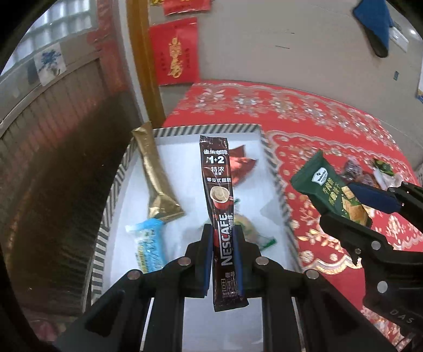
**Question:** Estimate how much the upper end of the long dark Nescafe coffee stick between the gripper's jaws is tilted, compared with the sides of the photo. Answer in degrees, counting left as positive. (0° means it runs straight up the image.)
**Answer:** 5

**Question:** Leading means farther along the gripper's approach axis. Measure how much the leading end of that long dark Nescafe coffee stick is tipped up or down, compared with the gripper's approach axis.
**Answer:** 51 degrees up

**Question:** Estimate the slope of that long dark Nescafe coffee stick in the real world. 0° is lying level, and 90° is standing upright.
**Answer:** 12 degrees

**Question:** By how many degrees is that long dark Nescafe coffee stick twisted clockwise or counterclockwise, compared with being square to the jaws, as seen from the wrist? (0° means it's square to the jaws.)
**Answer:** 6 degrees counterclockwise

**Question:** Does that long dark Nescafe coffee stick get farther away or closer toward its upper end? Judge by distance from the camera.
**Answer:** Farther away

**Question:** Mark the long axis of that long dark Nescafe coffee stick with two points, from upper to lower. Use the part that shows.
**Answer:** [213, 134] and [228, 310]

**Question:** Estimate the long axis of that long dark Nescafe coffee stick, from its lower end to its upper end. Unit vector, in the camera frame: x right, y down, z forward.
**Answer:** [-0.06, -0.89, 0.45]

